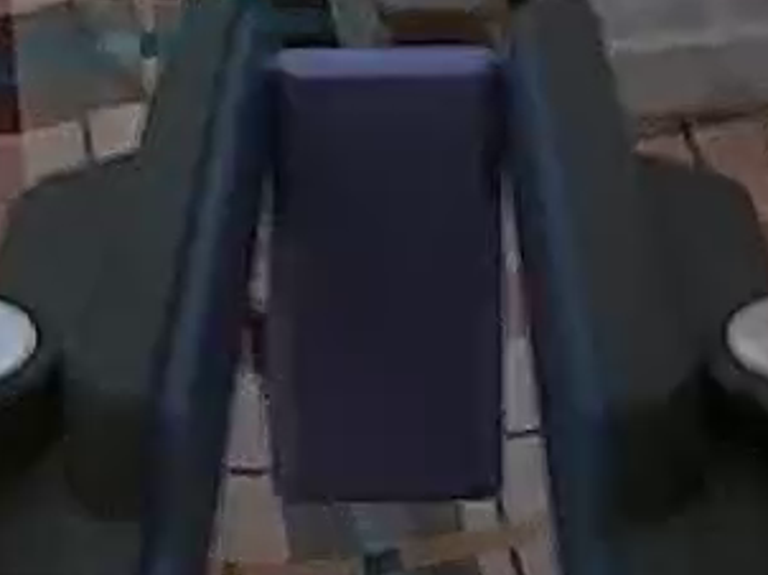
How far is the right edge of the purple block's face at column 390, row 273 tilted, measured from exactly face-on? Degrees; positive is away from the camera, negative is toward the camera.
-7
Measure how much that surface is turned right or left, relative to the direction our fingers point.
7 degrees left
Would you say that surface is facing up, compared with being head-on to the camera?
Nope
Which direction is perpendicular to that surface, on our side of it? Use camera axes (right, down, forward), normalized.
x=-0.11, y=0.53, z=-0.84
